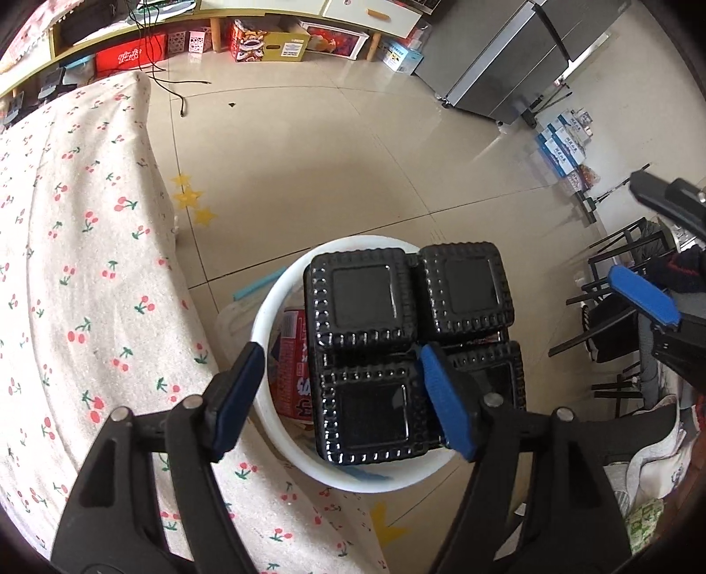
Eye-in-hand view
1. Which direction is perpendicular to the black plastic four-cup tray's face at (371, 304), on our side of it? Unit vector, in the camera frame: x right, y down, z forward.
x=0.02, y=-0.26, z=-0.97
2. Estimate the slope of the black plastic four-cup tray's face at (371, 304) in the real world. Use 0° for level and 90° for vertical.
23 degrees
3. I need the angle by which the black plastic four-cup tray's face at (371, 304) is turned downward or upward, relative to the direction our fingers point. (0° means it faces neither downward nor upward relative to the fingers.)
up by 32 degrees
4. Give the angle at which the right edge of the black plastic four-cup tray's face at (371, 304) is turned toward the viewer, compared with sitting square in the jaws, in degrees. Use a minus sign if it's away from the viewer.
2
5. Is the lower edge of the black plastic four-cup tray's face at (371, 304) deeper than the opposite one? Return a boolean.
false
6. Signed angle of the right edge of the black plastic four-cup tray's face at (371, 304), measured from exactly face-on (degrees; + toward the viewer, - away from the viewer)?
-5
